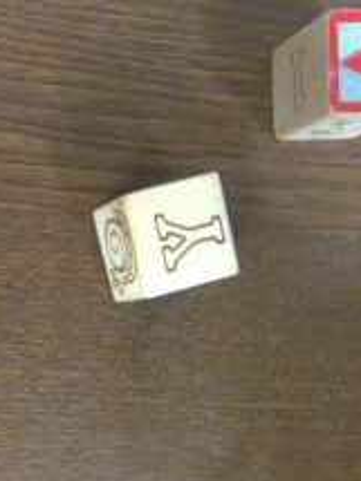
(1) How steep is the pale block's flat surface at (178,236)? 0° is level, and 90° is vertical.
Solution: 2 deg.
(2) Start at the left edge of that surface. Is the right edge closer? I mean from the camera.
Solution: Nope.
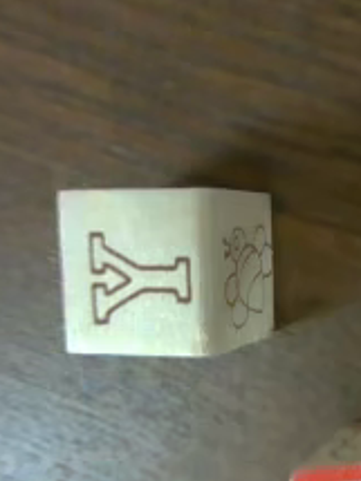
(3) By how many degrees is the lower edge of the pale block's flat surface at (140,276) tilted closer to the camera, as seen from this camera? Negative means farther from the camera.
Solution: -5
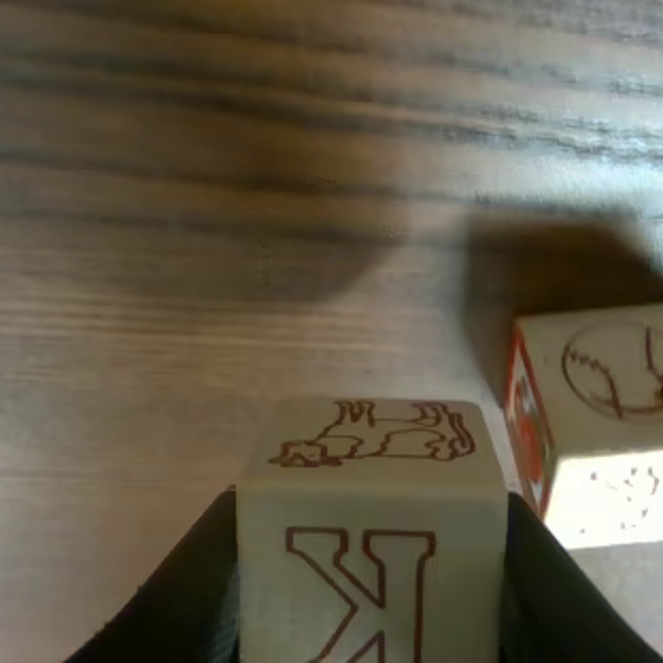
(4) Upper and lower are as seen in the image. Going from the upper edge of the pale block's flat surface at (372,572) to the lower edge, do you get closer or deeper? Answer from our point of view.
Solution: Deeper.
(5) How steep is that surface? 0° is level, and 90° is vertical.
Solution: 28 deg.
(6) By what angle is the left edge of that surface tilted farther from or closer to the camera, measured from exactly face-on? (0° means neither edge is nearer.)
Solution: Farther by 1 deg.
